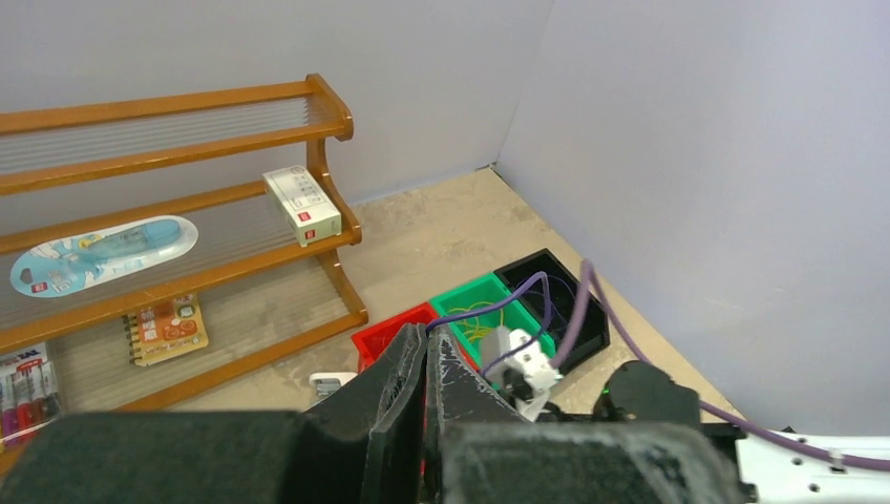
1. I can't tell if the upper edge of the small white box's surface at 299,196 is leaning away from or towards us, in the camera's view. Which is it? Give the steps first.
Normal (right, down, forward): [0.17, -0.68, -0.72]
Result: Away.
